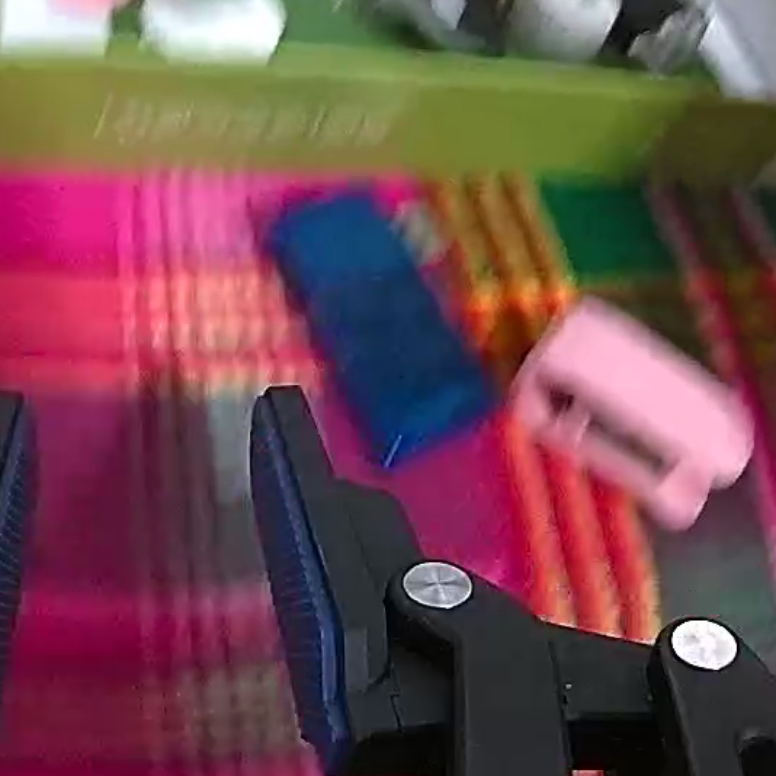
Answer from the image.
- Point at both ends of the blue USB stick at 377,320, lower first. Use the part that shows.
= 442,447 and 310,194
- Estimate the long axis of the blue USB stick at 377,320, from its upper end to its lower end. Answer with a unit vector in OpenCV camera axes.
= [0.45, 0.87, -0.22]
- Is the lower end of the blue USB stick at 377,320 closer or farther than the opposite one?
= closer
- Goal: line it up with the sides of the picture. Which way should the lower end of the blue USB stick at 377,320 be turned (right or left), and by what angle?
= turn it 28° left
